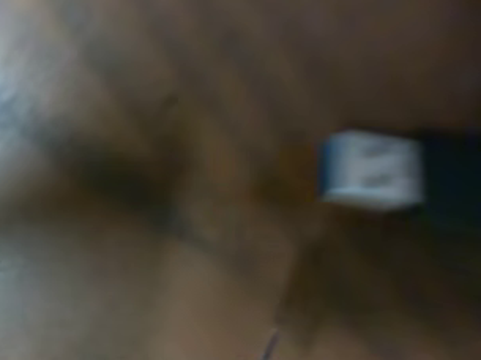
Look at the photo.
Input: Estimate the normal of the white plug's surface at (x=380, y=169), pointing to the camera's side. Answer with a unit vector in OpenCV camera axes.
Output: [0.24, 0.01, -0.97]
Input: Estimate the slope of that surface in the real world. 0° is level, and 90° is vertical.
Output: 16 degrees
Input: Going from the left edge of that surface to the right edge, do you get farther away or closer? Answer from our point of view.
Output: farther away
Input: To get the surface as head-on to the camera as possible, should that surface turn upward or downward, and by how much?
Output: 0 degrees
